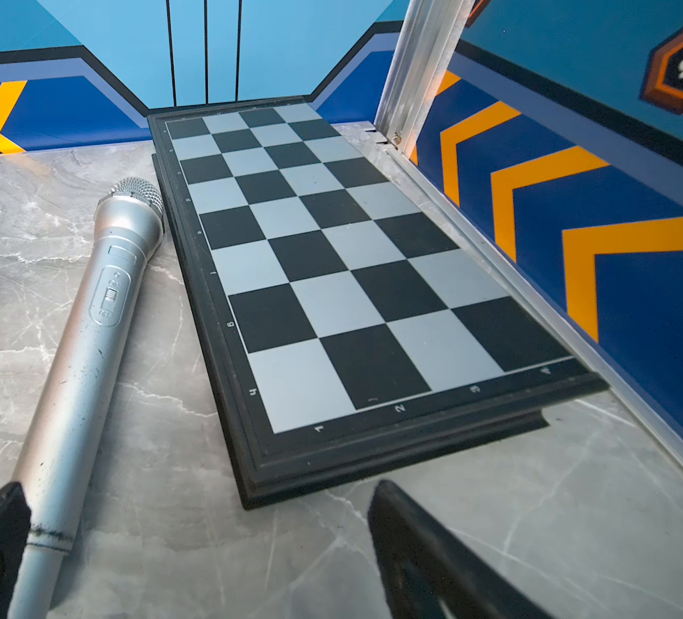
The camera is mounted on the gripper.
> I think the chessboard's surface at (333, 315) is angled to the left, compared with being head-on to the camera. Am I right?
Nope.
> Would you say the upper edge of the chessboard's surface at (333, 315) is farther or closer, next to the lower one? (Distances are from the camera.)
Farther.
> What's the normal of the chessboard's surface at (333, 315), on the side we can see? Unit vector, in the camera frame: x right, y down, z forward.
[0.25, -0.65, -0.72]
